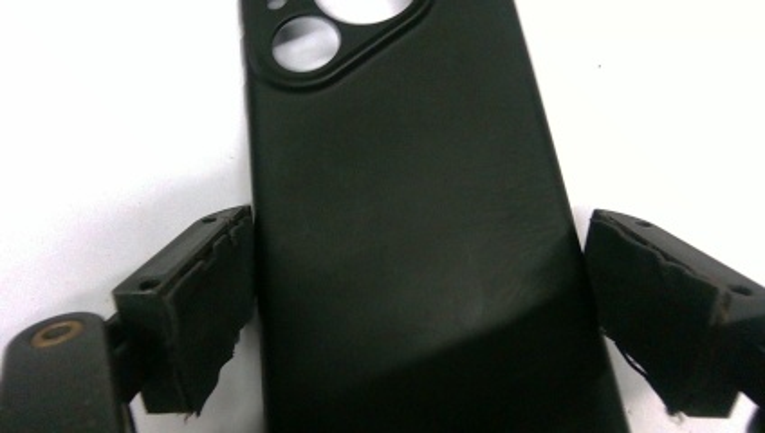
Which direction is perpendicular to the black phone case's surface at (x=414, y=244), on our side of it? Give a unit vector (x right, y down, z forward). [-0.01, -0.22, -0.97]
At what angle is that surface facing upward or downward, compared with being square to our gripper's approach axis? up by 30 degrees
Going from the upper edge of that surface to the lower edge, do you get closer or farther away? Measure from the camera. closer
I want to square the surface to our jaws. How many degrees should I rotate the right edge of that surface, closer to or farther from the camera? turn it farther from the camera by 1 degree
